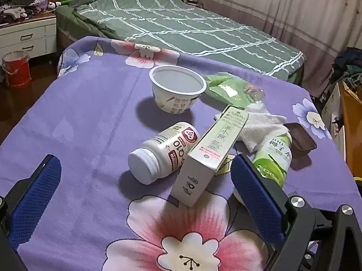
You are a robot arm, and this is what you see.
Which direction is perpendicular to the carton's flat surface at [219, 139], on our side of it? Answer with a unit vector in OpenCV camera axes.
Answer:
x=0.17, y=-0.76, z=-0.63
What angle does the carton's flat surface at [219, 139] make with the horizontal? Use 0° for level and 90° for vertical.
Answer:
6 degrees
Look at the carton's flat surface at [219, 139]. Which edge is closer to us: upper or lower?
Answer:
lower
